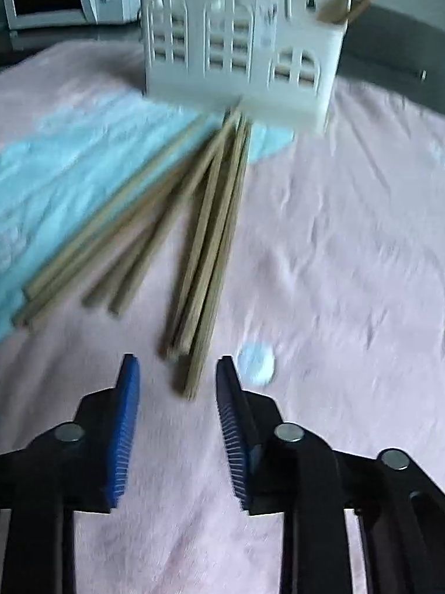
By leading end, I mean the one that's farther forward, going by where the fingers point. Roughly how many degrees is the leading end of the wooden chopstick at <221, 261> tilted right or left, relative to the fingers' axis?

18° right

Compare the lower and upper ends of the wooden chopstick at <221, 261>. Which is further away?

upper

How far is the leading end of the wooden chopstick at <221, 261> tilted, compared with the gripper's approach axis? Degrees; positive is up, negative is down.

38

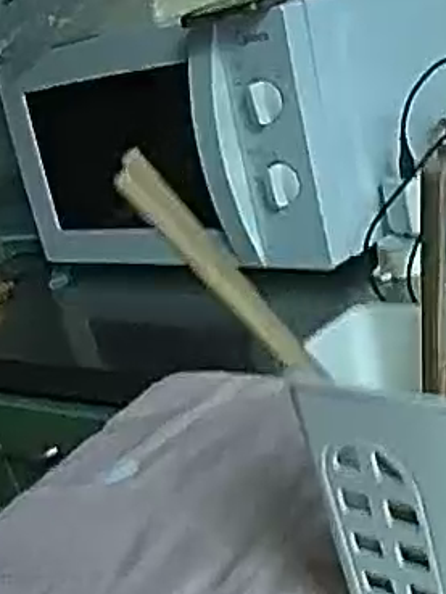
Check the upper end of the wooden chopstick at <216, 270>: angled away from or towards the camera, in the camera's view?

towards

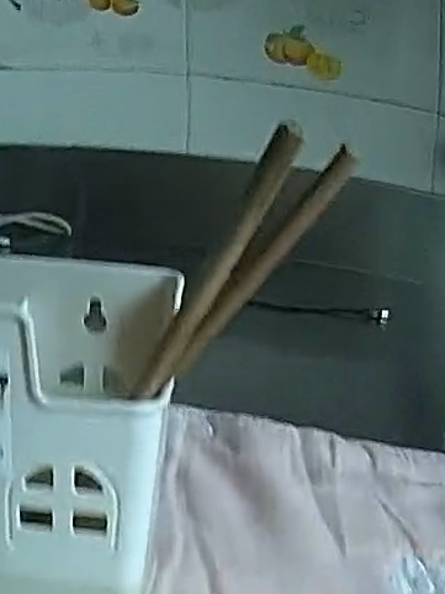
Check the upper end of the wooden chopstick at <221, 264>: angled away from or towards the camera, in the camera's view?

towards

